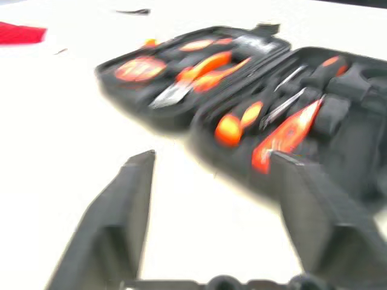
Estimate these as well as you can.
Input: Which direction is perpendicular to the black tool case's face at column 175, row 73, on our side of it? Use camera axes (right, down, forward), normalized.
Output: (0.02, -0.75, -0.66)
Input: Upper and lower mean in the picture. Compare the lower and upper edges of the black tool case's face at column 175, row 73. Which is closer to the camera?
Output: The lower edge
